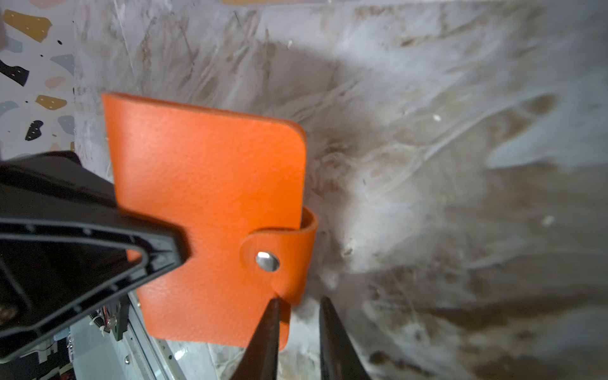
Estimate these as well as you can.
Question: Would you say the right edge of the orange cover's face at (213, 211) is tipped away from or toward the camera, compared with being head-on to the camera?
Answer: toward the camera

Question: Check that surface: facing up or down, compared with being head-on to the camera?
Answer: down

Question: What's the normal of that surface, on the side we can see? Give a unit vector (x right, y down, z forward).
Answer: [-0.09, 0.38, -0.92]

